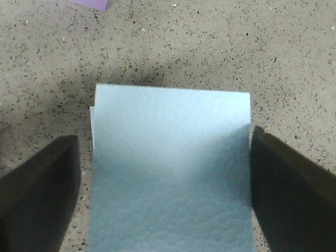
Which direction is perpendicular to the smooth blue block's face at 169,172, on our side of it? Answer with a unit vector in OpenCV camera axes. [0.05, -0.05, -1.00]
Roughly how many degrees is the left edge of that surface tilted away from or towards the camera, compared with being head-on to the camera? 3° towards the camera.
